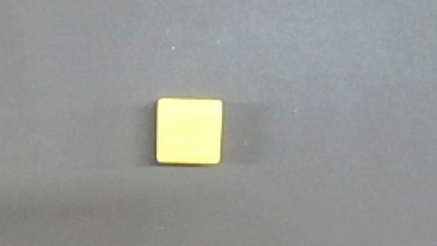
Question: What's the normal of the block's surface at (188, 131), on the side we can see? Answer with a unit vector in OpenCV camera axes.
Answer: (0.00, -0.02, -1.00)

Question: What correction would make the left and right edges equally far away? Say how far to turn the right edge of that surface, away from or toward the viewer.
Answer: Turn it away from the viewer by 2 degrees.

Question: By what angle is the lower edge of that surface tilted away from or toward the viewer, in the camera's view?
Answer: 0 degrees.

